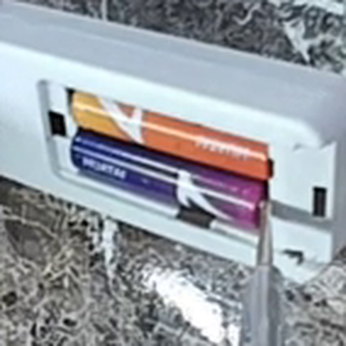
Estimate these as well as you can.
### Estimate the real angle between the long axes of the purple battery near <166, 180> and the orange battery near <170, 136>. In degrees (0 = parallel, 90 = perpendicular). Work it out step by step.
Ends: left <69, 148>; right <264, 210>
Axis, right to left (right, down, forward): x=-0.85, y=-0.27, z=0.45
Other ends: right <273, 165>; left <68, 105>
Other axis, left to right: x=0.85, y=0.26, z=-0.45
Result: 0°

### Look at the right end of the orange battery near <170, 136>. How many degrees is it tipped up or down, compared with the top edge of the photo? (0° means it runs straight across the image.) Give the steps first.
Ends: right <273, 165>; left <68, 105>
Result: down by 16°

